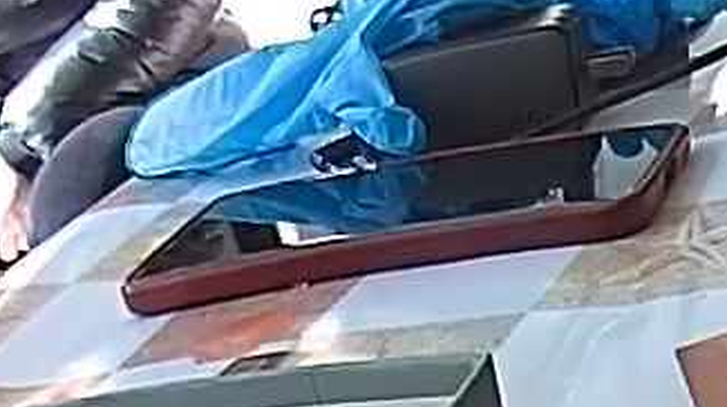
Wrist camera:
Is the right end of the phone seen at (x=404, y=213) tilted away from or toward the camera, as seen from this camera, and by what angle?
Toward the camera by 21°
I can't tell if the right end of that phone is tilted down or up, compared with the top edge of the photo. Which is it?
Up
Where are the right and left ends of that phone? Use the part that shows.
(x=691, y=173) and (x=122, y=275)
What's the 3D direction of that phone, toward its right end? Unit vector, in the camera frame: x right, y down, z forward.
[0.92, -0.14, -0.37]
